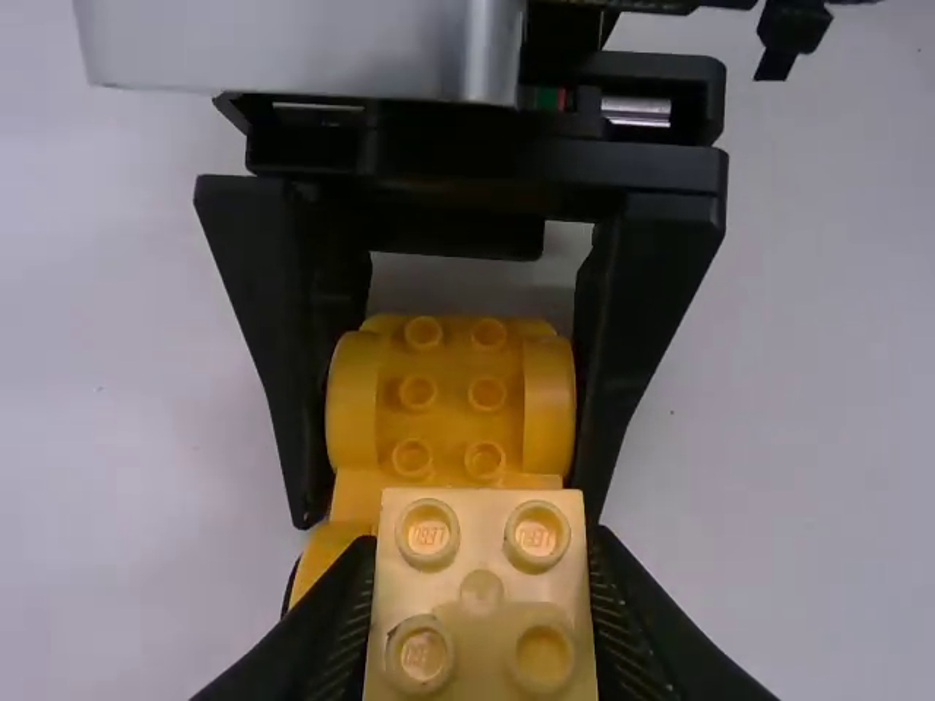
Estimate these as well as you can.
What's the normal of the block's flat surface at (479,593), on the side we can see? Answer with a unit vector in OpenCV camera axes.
(-0.01, -0.47, -0.88)
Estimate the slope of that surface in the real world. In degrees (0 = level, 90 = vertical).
3 degrees
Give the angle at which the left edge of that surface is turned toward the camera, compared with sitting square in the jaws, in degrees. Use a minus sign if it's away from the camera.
1
